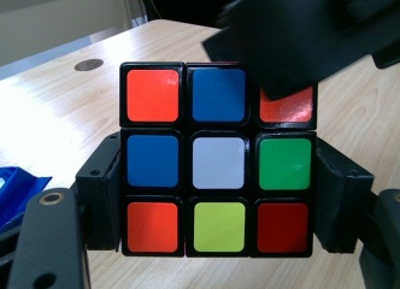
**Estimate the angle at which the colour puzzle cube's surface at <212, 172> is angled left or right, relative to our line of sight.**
3 deg right

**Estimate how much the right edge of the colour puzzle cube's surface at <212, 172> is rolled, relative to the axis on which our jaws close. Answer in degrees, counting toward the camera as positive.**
4

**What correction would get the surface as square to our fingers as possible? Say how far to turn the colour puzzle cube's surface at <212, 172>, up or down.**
turn it 14 deg down

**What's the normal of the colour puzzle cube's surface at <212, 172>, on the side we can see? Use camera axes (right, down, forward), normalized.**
x=0.00, y=0.06, z=-1.00

